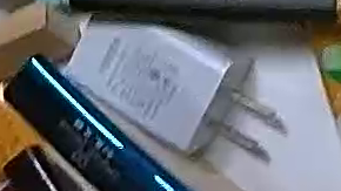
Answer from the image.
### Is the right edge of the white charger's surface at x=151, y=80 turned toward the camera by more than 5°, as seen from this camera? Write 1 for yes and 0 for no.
1

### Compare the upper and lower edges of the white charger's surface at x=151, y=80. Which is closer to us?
Upper.

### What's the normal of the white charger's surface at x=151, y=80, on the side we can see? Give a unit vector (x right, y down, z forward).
(-0.42, 0.18, -0.89)

